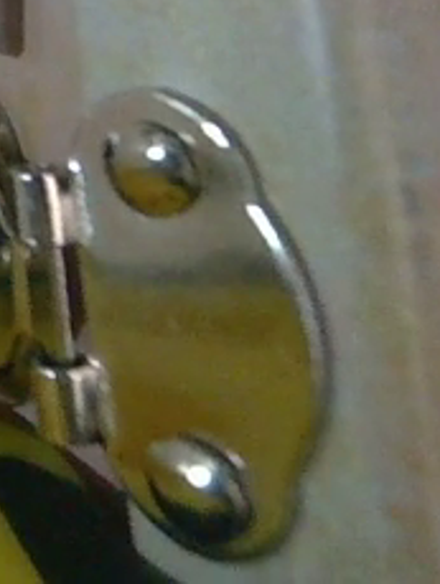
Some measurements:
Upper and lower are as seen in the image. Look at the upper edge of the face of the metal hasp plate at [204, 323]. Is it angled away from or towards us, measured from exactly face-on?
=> Towards.
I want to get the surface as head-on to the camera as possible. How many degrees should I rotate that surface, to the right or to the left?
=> Turn it right by 34°.
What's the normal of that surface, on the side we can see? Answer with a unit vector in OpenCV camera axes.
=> (-0.53, 0.22, -0.82)
